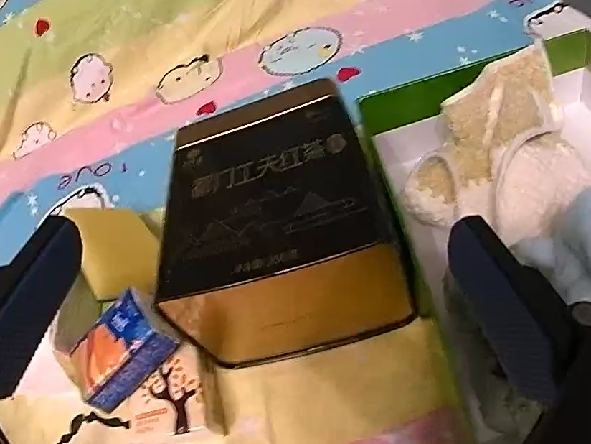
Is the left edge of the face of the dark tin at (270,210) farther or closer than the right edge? farther
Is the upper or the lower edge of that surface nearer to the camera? the lower edge
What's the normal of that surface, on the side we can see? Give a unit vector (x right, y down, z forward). x=-0.30, y=-0.60, z=-0.74
